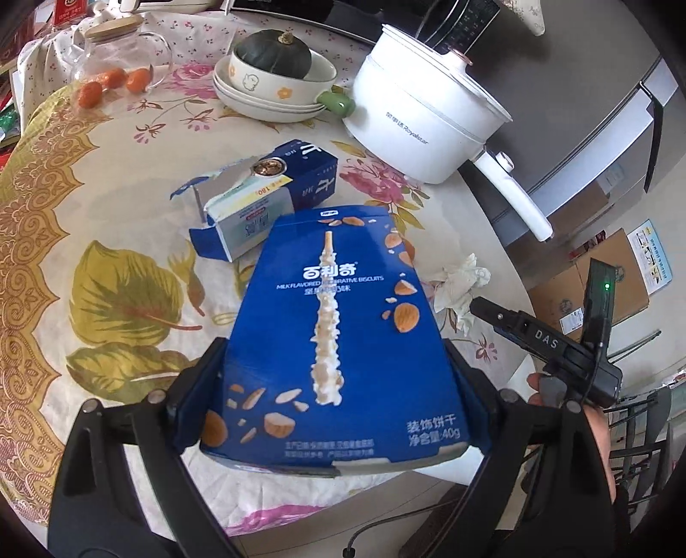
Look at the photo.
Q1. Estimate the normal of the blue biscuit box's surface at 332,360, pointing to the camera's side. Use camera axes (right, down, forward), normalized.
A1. x=-0.07, y=-0.77, z=-0.64

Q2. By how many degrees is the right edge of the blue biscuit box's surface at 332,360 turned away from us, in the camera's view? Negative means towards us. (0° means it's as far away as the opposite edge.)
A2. -6

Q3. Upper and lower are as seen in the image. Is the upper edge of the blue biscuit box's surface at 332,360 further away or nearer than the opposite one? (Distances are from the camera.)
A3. further away

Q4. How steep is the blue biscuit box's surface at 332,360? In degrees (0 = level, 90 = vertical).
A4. 37 degrees

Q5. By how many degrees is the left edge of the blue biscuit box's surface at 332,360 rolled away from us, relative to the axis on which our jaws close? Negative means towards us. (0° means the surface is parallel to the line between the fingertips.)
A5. 6

